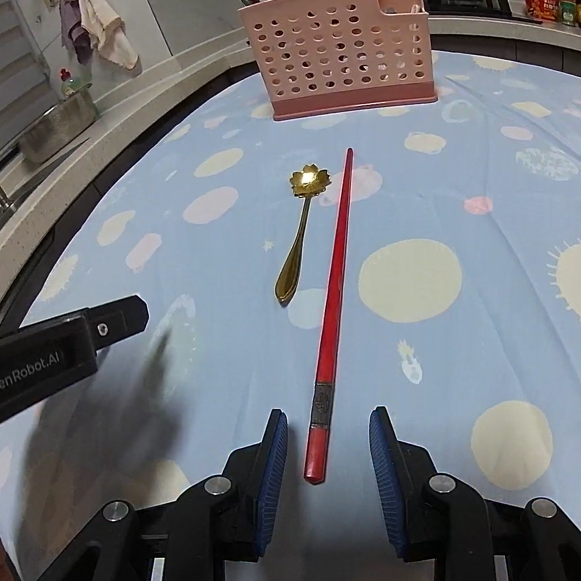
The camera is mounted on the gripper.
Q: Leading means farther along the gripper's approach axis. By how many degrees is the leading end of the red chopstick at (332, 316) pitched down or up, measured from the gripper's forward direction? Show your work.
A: Ends: upper (350, 148); lower (313, 484)
Axis, lower to upper (right, down, forward): x=0.16, y=-0.77, z=0.62
Fingers: x=0.10, y=-0.13, z=0.99
Result: 43° up
